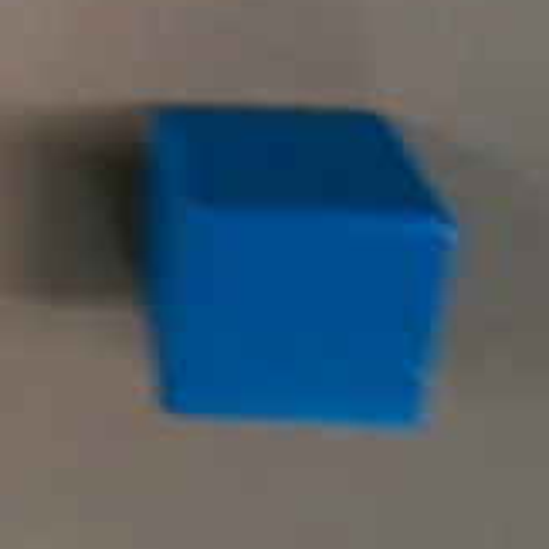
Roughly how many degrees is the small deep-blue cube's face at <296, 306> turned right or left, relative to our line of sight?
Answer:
right by 13°
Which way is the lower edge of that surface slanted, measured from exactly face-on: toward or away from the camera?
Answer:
away
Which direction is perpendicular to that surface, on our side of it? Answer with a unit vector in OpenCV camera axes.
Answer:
x=0.18, y=0.50, z=-0.84
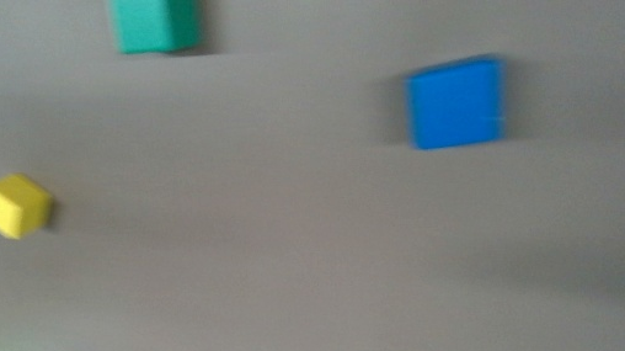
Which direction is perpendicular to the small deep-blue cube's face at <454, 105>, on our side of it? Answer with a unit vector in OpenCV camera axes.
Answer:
x=-0.26, y=0.29, z=-0.92
